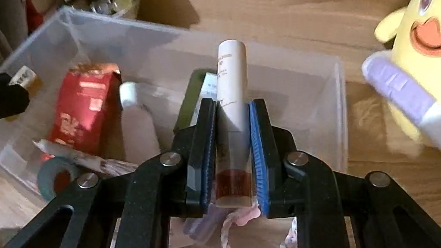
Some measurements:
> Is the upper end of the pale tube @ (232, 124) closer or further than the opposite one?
further
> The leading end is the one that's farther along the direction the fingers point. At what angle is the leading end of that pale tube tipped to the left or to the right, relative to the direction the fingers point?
to the left by 1 degree
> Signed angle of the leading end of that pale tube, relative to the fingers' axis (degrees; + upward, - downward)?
36
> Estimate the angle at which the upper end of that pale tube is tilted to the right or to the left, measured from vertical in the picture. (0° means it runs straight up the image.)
to the left by 1 degree
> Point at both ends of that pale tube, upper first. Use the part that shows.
(231, 40) and (233, 207)
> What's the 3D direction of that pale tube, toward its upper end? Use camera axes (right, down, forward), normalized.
[0.01, -0.93, 0.36]
